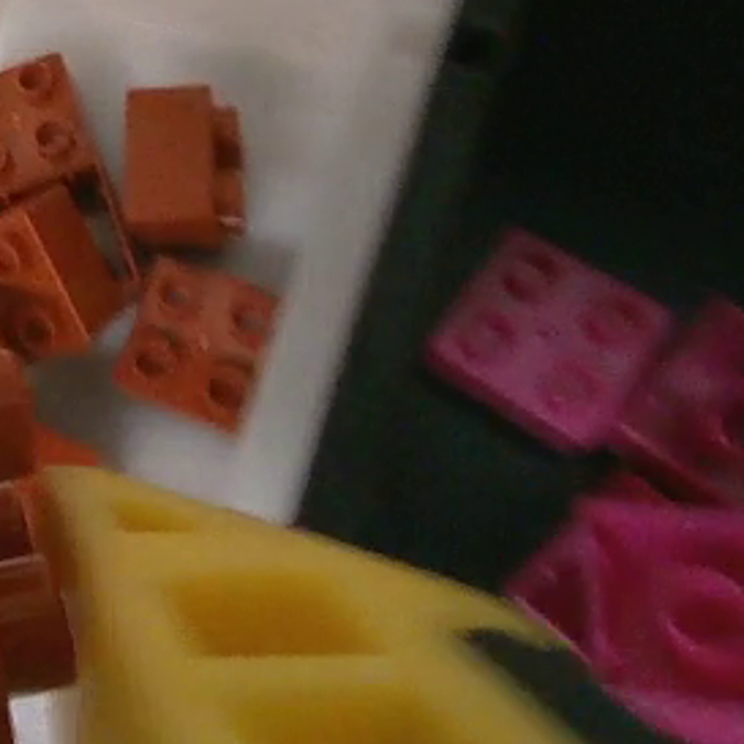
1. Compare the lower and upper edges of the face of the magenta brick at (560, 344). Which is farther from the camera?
upper
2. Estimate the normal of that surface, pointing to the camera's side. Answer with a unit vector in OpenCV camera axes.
[0.02, -0.19, -0.98]
